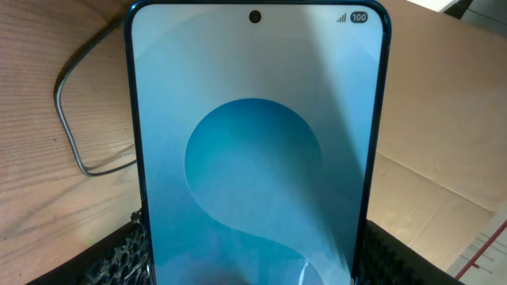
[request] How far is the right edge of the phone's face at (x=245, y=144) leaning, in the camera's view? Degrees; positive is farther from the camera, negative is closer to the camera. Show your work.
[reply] Normal (right, down, forward): (-0.03, 0.24, -0.97)
Result: -4
